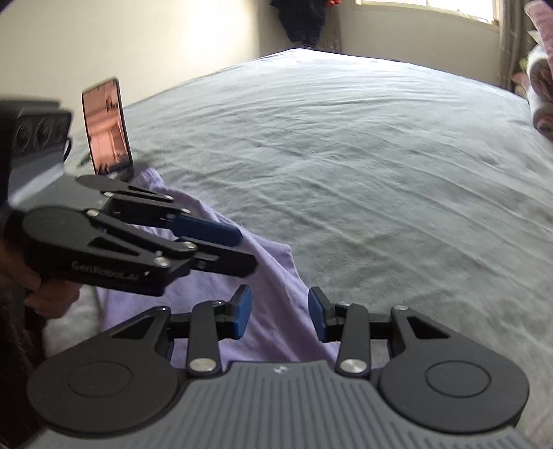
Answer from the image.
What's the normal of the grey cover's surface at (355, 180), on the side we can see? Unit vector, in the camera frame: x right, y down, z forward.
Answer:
x=-0.12, y=-0.73, z=-0.68
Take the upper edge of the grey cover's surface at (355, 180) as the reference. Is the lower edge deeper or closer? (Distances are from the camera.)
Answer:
Closer.
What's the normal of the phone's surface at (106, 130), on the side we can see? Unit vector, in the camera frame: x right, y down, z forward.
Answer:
x=0.20, y=0.30, z=-0.93
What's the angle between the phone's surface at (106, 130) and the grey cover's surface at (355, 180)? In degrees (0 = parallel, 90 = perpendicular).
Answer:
67 degrees.
